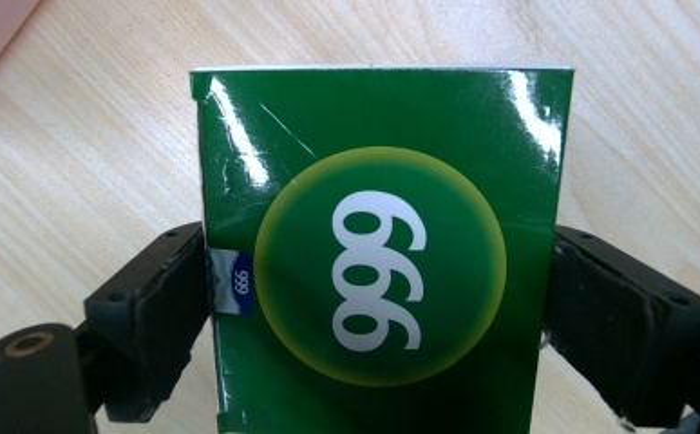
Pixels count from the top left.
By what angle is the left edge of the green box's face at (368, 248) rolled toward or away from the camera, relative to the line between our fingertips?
4° away
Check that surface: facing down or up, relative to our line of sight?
down
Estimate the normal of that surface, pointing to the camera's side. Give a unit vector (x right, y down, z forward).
[-0.02, 0.22, -0.97]
